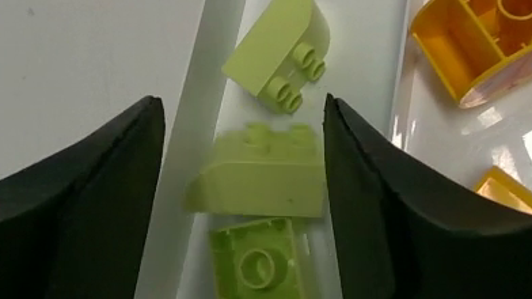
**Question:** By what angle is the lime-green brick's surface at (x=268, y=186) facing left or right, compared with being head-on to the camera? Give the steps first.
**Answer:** Normal (right, down, forward): x=-0.33, y=0.04, z=-0.94
Result: 19 deg left.

